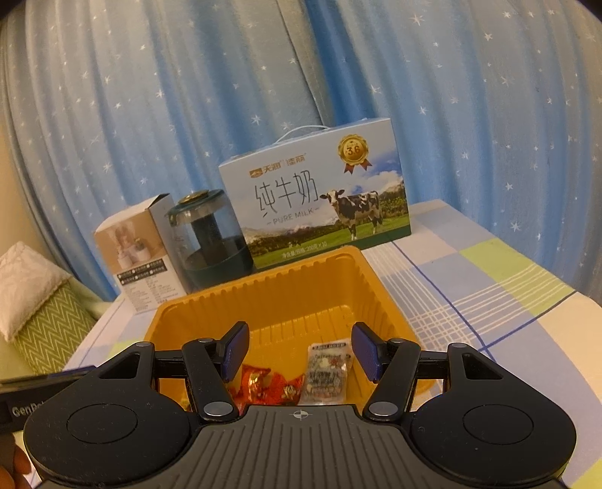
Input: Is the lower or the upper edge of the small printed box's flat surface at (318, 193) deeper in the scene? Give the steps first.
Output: Normal (right, down, forward): x=0.07, y=0.37, z=-0.93
Result: the lower edge
